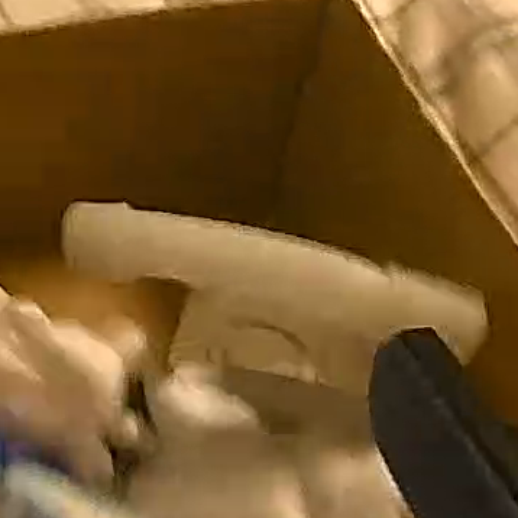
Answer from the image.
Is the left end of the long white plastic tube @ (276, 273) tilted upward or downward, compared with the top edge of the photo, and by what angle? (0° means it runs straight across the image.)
up by 14 deg

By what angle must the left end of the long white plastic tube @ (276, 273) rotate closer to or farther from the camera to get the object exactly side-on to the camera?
turn it closer to the camera by 2 deg

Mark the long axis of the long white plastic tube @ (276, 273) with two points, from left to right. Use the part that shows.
(63, 219) and (488, 322)

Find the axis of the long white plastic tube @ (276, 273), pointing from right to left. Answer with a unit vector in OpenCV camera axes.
[-0.97, -0.24, 0.06]

